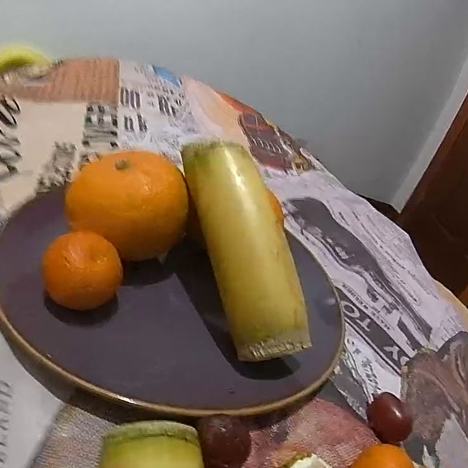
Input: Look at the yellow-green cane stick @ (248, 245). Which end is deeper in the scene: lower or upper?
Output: Upper
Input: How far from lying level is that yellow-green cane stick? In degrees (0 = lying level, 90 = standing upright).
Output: 28°
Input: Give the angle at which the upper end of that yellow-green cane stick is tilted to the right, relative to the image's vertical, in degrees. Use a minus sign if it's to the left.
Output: -18
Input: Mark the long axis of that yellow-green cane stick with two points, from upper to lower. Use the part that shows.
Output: (209, 136) and (279, 358)
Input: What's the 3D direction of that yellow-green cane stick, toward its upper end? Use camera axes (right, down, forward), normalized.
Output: x=-0.26, y=-0.89, z=0.37
